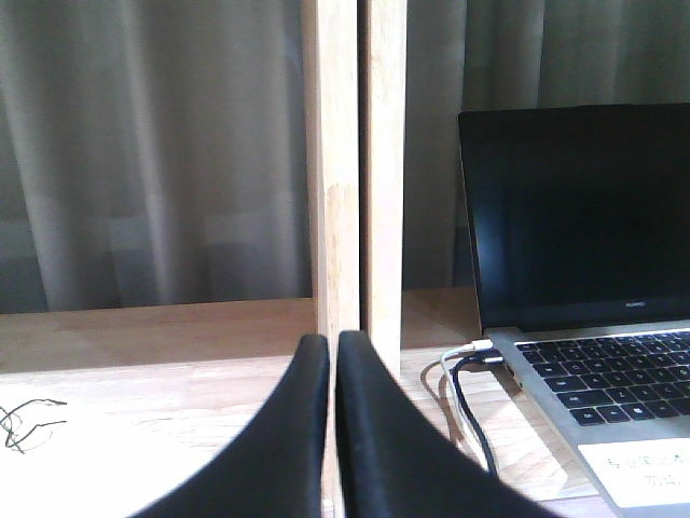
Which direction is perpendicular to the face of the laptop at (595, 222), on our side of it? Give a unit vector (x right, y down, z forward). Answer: (0.09, -0.09, -0.99)
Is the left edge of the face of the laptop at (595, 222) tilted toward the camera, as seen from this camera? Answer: Yes.
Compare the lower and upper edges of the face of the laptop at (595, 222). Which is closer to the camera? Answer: Lower.
